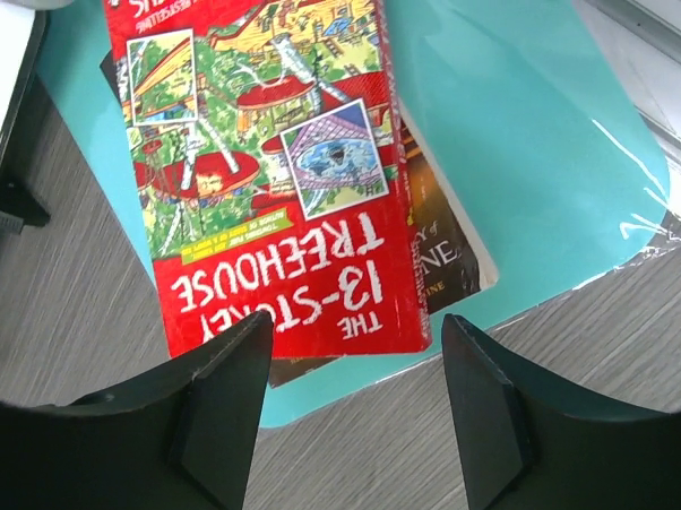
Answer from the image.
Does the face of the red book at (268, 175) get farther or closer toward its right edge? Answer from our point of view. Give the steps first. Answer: Normal (right, down, forward): [-0.37, 0.13, -0.92]
Result: Closer
